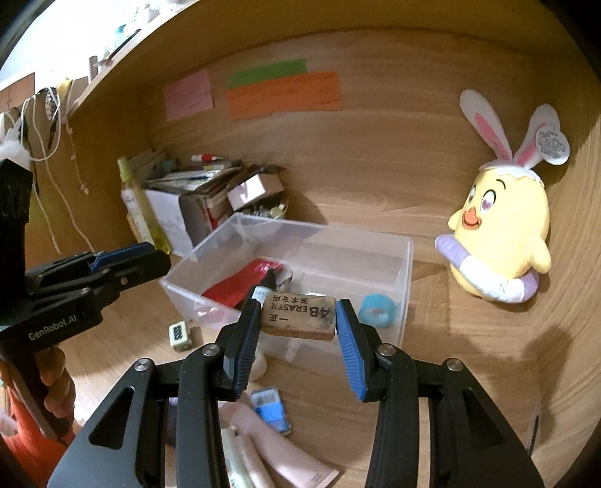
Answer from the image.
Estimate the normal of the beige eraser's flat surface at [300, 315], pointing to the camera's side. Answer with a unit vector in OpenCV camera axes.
(0.16, -0.67, -0.73)

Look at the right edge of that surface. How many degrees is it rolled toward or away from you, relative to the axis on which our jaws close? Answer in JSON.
{"direction": "away", "degrees": 8}

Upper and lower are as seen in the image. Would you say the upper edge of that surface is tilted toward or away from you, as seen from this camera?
away

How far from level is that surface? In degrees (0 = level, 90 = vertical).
19 degrees

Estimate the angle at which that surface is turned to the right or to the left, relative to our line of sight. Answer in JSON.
{"direction": "right", "degrees": 10}

